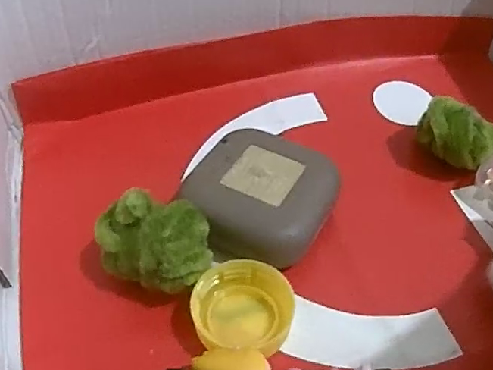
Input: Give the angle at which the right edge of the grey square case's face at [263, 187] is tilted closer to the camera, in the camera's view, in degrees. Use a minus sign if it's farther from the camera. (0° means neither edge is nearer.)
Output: -4
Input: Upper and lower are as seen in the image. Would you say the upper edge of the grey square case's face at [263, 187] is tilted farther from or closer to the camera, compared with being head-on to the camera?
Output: farther
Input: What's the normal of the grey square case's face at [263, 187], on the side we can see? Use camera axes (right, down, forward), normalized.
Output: x=0.03, y=-0.69, z=-0.73
